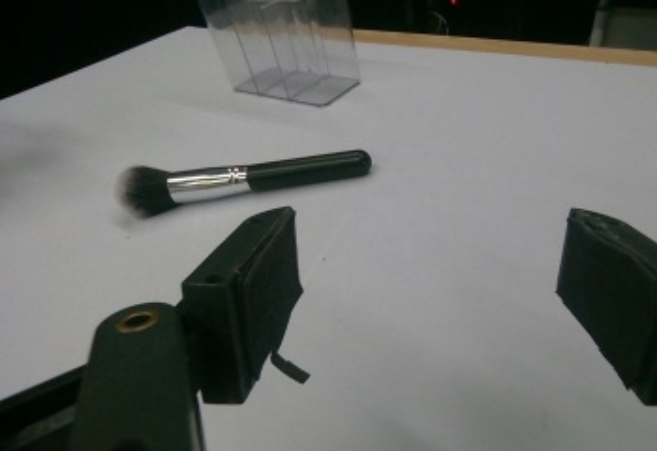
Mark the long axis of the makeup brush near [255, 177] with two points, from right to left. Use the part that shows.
[371, 160] and [119, 198]
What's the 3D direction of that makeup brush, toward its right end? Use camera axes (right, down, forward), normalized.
x=0.98, y=-0.15, z=-0.16
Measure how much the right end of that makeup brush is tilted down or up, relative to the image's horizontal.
Up by 8 degrees
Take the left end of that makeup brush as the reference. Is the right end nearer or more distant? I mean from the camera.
Nearer
